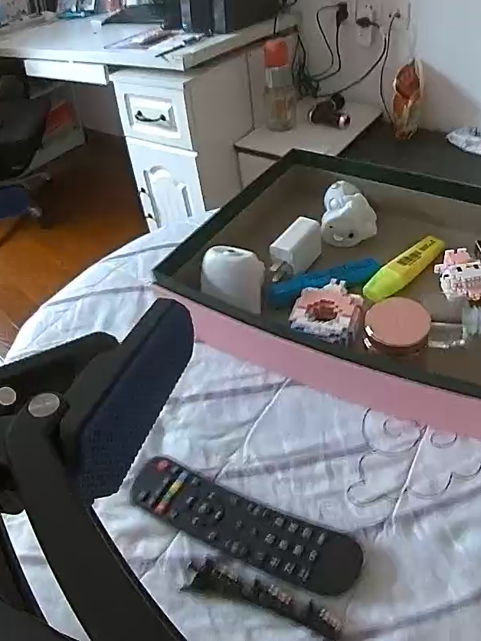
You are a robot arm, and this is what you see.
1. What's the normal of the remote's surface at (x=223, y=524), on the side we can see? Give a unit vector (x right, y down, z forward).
[-0.17, -0.70, -0.70]
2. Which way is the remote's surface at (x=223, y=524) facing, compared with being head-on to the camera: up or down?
up
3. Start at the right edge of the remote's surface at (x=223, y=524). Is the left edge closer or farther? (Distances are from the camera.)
farther
